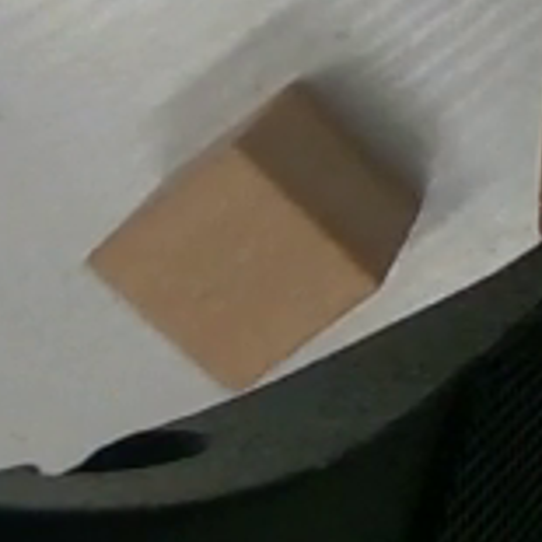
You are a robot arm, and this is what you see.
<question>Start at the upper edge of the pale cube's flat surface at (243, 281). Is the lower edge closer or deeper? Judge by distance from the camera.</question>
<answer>Deeper.</answer>
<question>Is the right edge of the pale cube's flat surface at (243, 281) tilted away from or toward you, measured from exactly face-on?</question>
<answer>Toward.</answer>
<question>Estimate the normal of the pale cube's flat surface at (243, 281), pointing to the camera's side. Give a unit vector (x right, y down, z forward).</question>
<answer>(-0.25, 0.42, -0.87)</answer>
